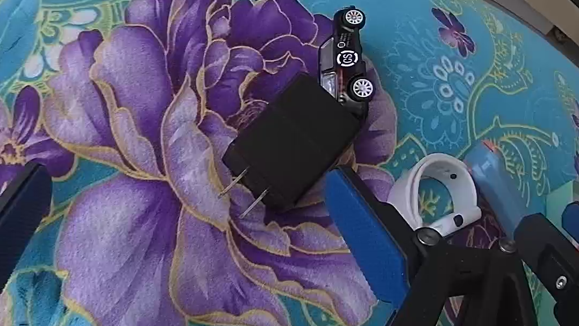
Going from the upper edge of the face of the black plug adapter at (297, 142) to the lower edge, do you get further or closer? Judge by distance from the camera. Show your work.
Normal (right, down, forward): [0.28, -0.22, -0.93]
Result: Closer.
